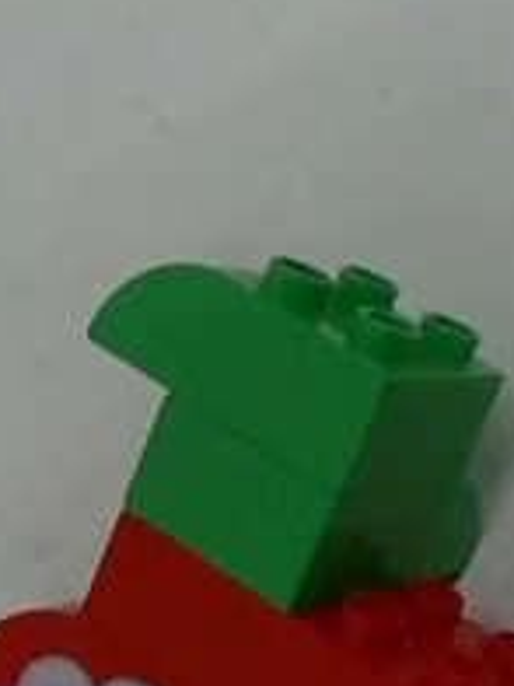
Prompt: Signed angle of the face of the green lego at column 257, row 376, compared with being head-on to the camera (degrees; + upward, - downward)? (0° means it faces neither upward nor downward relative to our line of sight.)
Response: 2

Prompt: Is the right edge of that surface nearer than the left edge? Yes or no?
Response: Yes

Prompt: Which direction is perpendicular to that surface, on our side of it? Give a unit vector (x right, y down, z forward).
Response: x=-0.58, y=-0.05, z=-0.81

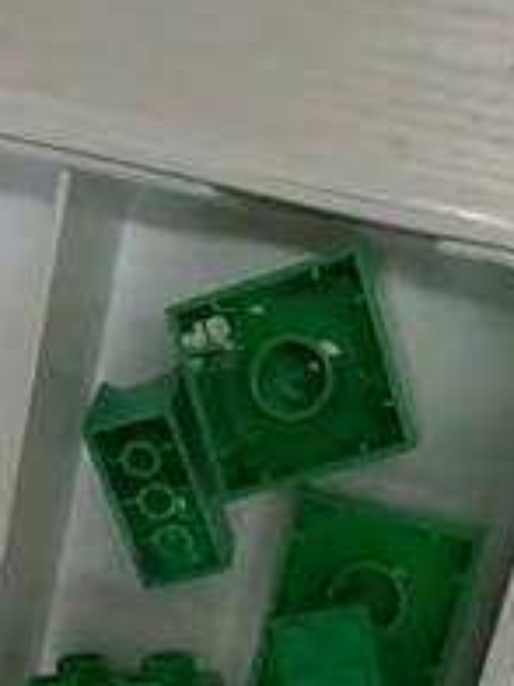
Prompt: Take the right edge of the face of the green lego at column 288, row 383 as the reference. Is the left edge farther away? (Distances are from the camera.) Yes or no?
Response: Yes

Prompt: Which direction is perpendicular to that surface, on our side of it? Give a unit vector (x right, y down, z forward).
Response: x=-0.17, y=0.01, z=-0.99

